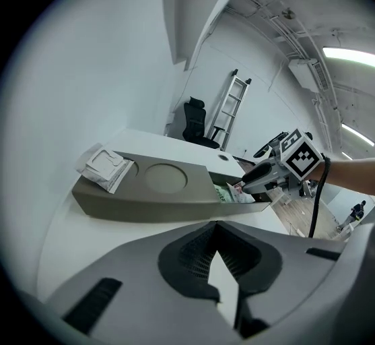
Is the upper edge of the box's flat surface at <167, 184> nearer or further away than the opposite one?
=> further away
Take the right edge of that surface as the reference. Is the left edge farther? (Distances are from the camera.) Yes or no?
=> no
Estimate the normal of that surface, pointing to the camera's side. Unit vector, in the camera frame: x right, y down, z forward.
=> [0.26, -0.77, -0.59]
